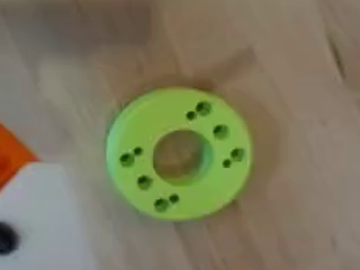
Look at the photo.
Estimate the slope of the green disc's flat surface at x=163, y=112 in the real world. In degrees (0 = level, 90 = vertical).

1°.

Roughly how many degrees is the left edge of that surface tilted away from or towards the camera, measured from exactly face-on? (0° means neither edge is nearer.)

19° towards.

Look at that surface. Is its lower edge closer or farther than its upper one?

Farther.

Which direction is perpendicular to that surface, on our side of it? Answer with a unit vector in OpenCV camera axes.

[0.34, 0.17, -0.93]

